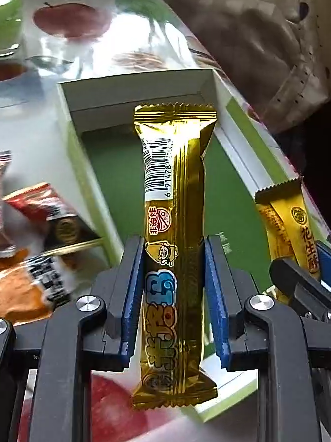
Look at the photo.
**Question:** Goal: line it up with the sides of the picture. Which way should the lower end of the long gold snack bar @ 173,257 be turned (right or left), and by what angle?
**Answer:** turn it 1° right

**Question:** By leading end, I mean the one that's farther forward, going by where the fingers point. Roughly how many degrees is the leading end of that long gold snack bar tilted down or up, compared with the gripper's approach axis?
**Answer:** 59° up

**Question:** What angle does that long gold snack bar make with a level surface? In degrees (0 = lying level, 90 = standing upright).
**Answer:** 18°

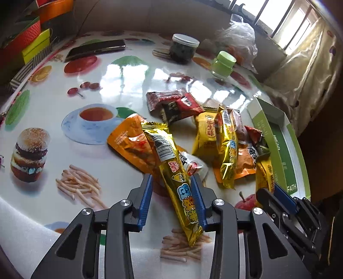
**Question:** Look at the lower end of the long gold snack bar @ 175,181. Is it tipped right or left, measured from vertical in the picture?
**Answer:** right

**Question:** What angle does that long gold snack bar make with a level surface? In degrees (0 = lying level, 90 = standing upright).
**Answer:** 10°

